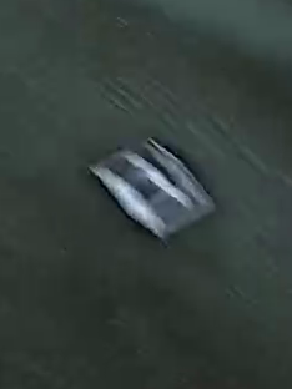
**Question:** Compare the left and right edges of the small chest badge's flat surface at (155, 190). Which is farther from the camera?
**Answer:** The right edge

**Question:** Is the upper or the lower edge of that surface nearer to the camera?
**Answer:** The lower edge

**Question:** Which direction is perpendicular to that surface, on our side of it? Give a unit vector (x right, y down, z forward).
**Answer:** [0.21, -0.60, -0.77]

